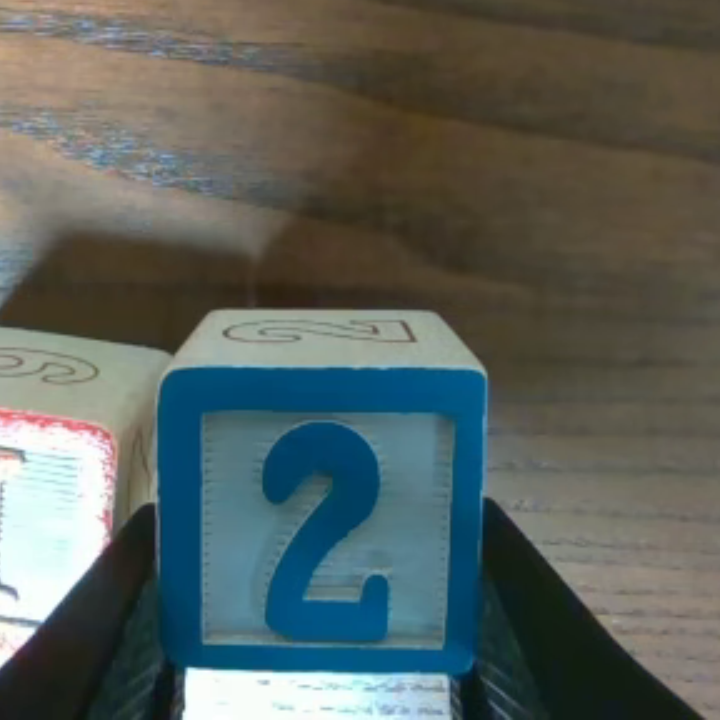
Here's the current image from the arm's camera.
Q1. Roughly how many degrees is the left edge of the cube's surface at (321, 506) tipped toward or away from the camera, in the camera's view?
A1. 0 degrees

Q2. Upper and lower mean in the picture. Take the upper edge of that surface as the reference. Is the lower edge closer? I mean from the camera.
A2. no

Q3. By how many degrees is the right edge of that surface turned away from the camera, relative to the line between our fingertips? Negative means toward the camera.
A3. 0

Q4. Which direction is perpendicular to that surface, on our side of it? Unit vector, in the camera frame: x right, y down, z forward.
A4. [0.05, 0.15, -0.99]

